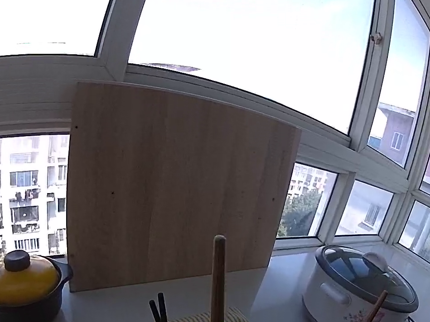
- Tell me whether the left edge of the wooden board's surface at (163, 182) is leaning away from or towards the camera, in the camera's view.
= Towards.
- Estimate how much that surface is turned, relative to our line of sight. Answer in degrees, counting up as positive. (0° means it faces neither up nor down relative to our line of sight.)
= -13
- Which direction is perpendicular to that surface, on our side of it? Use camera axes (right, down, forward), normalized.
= x=0.53, y=0.15, z=-0.83
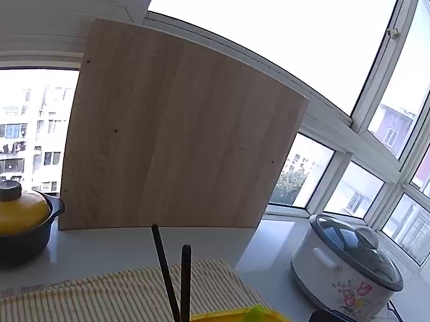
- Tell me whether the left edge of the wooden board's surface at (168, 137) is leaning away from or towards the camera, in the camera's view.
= Towards.
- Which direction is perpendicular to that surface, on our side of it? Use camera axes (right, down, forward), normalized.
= x=0.53, y=0.32, z=-0.78
